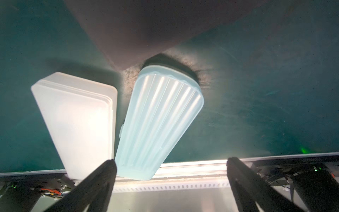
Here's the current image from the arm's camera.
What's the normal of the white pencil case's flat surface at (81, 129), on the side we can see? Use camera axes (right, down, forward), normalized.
(0.00, 0.61, -0.79)
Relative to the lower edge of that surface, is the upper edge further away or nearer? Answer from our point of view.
nearer
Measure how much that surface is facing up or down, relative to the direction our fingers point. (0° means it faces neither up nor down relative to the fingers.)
down by 9°
